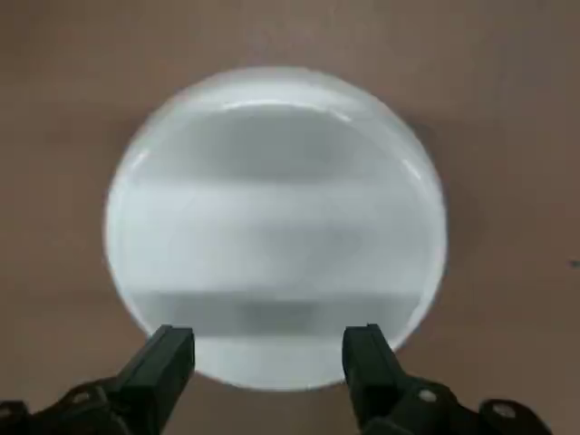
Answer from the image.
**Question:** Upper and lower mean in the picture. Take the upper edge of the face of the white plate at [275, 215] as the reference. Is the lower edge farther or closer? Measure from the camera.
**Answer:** farther

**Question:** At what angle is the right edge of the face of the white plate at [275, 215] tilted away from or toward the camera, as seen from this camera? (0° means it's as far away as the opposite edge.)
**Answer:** toward the camera by 5°

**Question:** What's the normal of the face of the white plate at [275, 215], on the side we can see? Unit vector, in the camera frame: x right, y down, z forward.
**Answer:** [-0.04, 0.32, -0.95]

